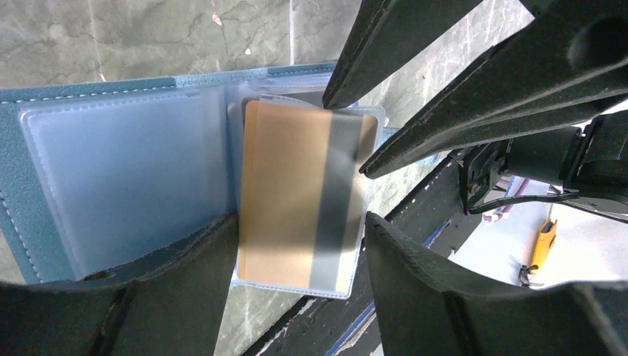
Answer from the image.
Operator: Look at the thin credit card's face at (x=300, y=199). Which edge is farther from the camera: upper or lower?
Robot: lower
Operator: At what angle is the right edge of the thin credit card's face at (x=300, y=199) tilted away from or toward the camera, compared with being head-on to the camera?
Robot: 4° toward
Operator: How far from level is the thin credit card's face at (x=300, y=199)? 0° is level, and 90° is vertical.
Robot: 43°
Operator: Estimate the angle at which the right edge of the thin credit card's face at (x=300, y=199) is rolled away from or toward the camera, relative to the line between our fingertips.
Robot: 1° toward
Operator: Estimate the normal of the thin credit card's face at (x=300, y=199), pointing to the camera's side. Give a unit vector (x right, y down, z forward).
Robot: (-0.03, 0.28, -0.96)
